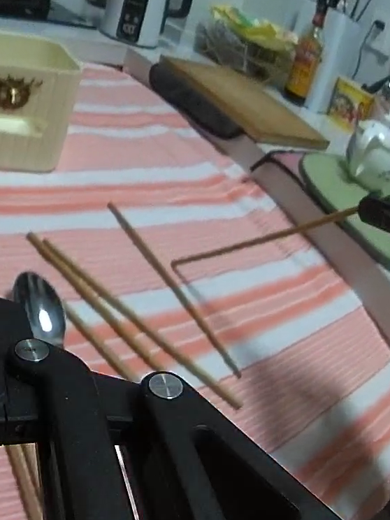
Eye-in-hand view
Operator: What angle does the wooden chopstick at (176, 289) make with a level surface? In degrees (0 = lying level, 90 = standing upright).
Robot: 0 degrees
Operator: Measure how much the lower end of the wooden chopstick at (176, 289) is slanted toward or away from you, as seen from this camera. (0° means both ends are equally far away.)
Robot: 22 degrees toward
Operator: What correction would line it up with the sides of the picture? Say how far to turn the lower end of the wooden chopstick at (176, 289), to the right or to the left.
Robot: Turn it 38 degrees left
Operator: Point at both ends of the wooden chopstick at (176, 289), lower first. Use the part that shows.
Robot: (240, 376) and (107, 204)
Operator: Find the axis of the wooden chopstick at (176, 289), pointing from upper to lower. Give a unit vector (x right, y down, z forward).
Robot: (0.62, 0.68, -0.38)
